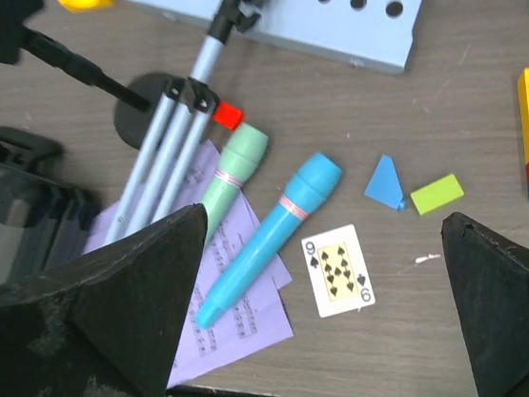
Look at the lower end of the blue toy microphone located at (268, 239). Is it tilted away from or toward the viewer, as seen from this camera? away from the viewer
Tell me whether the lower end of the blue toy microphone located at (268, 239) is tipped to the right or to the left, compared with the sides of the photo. to the left
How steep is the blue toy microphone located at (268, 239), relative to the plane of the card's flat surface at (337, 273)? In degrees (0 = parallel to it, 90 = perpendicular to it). 5 degrees
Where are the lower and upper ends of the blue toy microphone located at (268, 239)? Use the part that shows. (197, 325) and (333, 162)
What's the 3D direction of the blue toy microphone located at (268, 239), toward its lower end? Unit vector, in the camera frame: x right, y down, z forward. x=-0.62, y=0.76, z=0.19
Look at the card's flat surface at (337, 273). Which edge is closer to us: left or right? the right edge
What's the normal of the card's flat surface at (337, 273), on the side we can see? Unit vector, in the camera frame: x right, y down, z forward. x=-0.35, y=-0.17, z=-0.92
